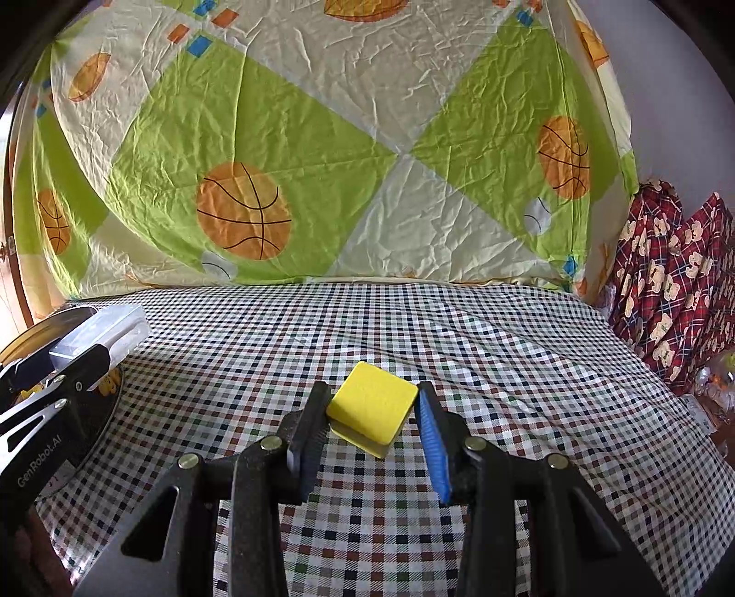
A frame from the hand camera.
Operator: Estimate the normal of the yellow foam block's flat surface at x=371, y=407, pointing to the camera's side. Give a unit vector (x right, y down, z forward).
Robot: x=0.01, y=-0.62, z=-0.78
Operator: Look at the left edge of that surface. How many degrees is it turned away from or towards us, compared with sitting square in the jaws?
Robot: 1 deg towards us
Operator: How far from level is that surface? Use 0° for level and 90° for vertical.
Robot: 27 deg
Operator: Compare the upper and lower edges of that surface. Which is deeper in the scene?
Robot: the upper edge
